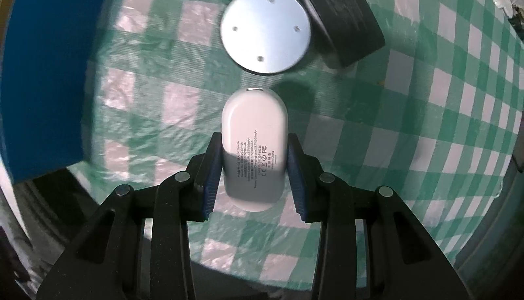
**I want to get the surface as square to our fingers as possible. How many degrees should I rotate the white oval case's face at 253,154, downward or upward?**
turn it downward by 6 degrees

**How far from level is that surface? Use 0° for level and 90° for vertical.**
6 degrees

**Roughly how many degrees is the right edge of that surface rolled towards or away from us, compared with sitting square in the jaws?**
towards us by 4 degrees

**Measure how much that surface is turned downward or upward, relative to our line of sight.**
downward by 27 degrees

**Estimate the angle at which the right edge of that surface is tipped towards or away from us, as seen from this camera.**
towards us by 5 degrees

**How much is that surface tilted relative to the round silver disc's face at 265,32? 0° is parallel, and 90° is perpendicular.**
4 degrees

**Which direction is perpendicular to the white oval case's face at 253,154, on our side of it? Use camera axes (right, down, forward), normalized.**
x=-0.04, y=0.44, z=-0.90

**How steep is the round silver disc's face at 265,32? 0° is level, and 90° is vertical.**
2 degrees

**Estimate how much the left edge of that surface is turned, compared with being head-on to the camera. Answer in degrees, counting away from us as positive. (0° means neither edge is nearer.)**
0

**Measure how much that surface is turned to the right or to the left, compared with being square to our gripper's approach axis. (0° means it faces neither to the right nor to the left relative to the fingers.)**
to the left by 3 degrees

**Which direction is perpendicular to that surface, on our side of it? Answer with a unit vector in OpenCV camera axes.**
x=-0.01, y=0.38, z=-0.93

